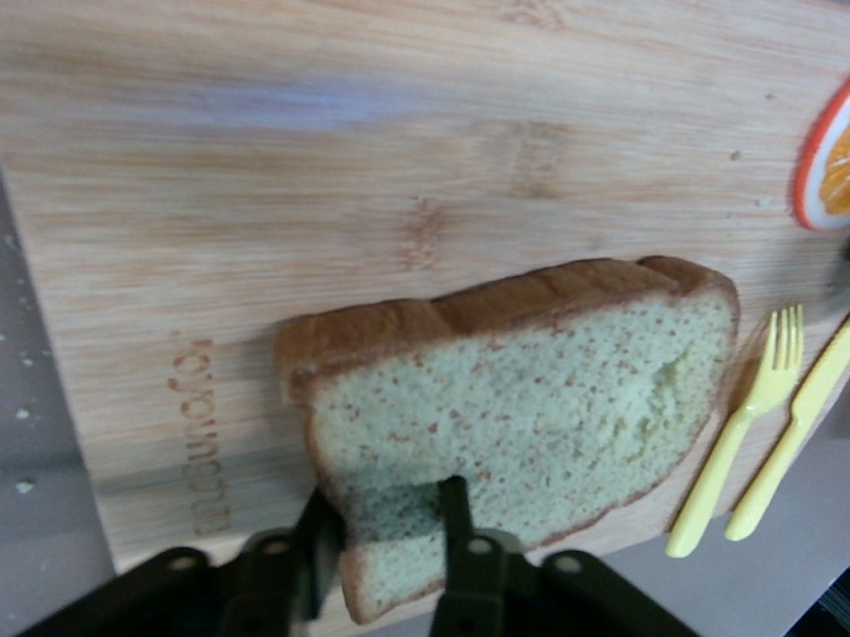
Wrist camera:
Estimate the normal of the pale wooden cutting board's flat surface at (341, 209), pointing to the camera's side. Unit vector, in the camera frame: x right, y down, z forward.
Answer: (0.37, 0.49, -0.79)
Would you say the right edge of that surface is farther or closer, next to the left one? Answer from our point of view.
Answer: farther
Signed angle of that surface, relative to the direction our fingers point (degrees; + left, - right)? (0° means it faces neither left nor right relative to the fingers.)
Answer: -23
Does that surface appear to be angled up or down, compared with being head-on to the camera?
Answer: down
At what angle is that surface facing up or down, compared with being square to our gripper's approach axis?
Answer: 26° down
